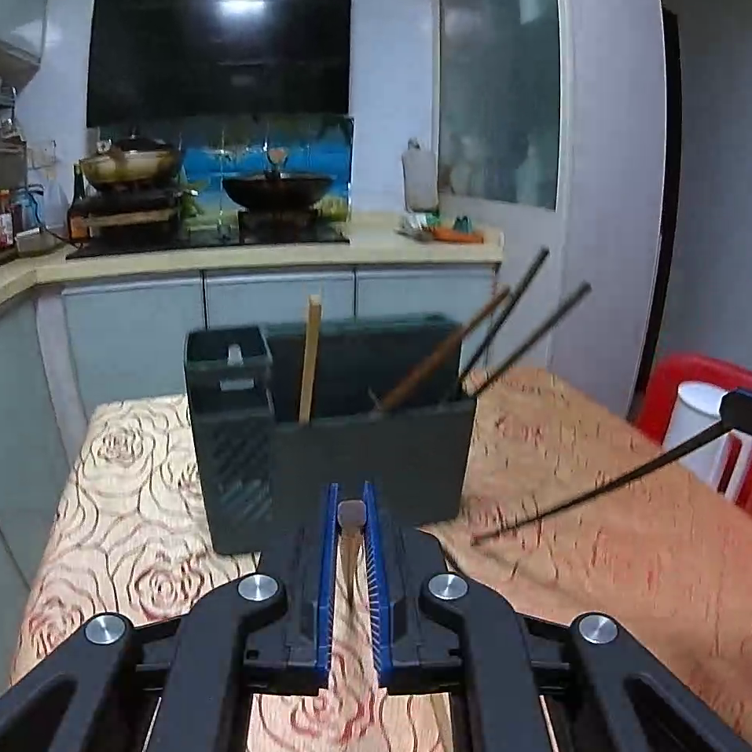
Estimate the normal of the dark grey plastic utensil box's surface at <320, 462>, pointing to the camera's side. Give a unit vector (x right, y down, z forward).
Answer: (0.30, 0.40, -0.86)
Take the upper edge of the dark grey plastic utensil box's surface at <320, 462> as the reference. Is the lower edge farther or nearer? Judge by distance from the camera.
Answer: farther
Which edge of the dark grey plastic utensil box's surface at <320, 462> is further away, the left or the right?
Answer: right
